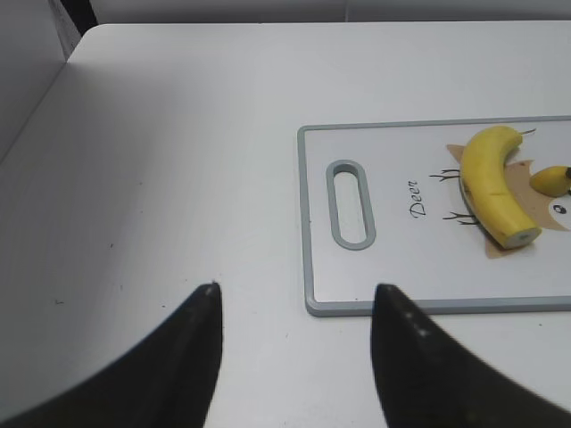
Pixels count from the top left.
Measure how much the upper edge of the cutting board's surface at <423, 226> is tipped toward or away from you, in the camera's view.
away from me by 37 degrees
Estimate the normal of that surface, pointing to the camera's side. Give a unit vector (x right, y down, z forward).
(-0.04, -0.61, -0.80)
